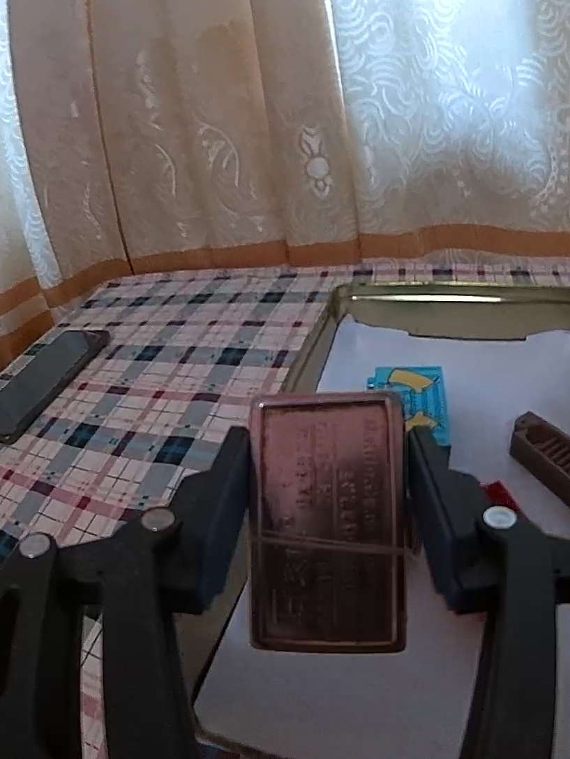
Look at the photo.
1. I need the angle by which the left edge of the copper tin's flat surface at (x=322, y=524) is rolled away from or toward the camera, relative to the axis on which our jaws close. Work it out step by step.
Normal (right, down, forward): [-0.19, -0.32, -0.93]
Line between the fingertips: [1.00, 0.01, -0.09]
Result: Away from the camera by 6 deg
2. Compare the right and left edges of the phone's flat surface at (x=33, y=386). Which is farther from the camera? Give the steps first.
Normal (right, down, forward): [-0.16, -0.79, -0.59]
Result: The left edge
